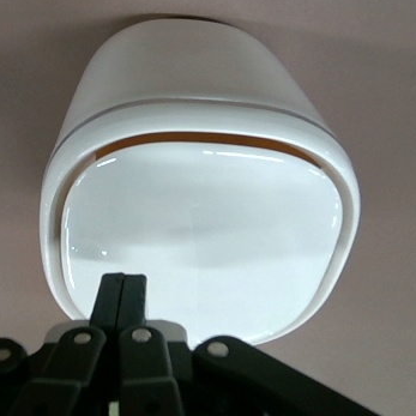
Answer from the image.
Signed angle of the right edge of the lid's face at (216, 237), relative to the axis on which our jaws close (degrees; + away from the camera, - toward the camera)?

0

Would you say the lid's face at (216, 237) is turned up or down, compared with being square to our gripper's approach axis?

down

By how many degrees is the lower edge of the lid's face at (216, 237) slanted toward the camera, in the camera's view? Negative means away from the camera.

-44

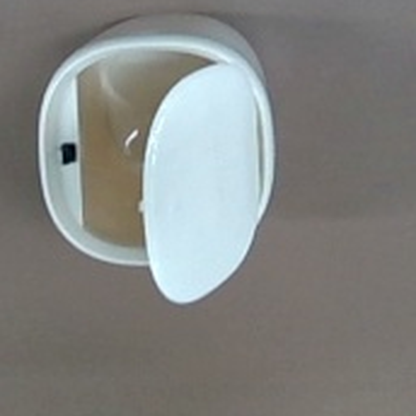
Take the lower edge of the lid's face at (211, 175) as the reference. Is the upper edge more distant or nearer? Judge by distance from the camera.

nearer

